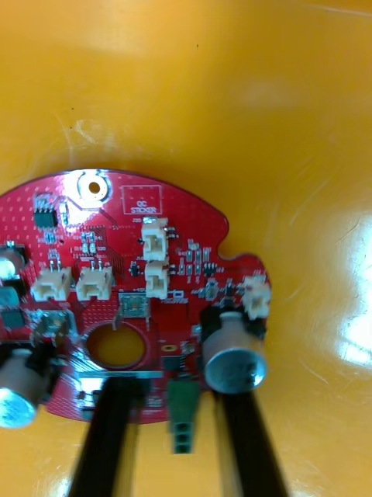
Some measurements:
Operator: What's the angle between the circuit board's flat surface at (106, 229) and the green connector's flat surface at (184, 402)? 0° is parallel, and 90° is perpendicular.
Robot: 42°
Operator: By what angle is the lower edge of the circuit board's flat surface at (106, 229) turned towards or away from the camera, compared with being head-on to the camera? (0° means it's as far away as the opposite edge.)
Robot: 22° away from the camera
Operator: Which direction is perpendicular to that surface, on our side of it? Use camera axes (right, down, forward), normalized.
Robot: [0.07, 0.42, -0.90]
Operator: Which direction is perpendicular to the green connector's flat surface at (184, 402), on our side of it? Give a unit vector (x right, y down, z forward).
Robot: [0.00, -0.29, -0.96]
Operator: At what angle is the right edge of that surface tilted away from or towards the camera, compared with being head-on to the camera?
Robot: 0°
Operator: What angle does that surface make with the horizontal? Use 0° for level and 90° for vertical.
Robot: 34°
